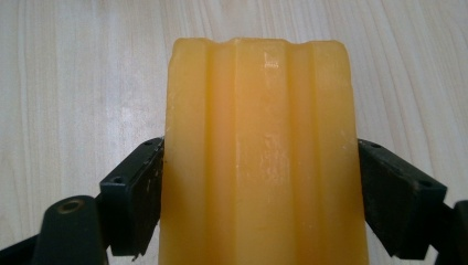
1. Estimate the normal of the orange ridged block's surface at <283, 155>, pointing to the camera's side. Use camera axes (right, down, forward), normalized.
(0.06, -0.18, -0.98)
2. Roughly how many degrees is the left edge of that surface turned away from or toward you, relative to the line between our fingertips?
3° toward me
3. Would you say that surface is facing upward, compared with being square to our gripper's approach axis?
yes
